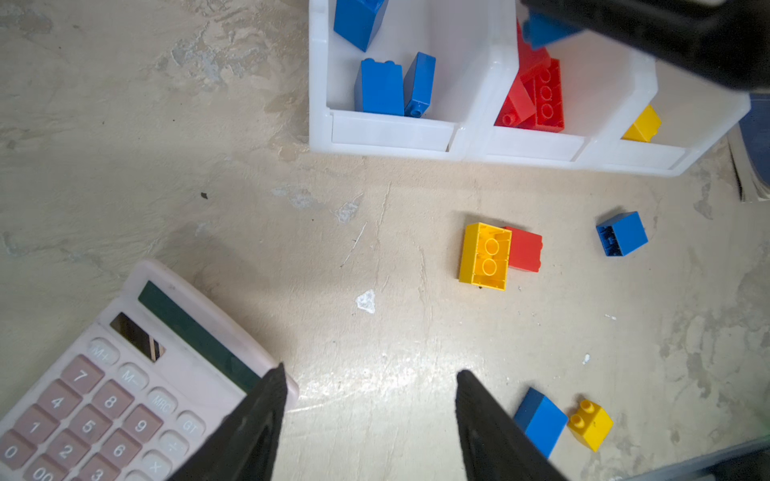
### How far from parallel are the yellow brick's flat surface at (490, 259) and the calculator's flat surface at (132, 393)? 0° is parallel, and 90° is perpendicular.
10 degrees

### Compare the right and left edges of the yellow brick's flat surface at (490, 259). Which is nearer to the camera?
the left edge

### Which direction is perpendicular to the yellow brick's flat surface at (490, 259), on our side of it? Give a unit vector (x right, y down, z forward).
[0.16, -0.15, -0.98]

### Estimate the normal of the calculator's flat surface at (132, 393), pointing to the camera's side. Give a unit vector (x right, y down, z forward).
[0.19, 0.02, -0.98]

